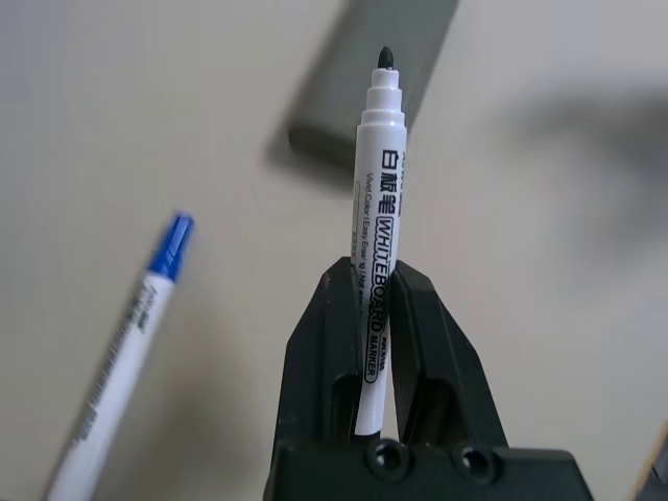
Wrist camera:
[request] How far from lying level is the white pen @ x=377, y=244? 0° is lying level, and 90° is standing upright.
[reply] 27°
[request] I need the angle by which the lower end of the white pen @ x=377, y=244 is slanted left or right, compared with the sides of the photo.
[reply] Left by 2°
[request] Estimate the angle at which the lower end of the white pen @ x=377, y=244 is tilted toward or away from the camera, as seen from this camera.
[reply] Away from the camera by 9°
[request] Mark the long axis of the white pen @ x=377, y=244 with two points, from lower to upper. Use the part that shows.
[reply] x=372, y=436 and x=383, y=47
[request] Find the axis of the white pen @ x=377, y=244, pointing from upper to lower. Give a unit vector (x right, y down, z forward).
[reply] [-0.01, 0.99, 0.14]
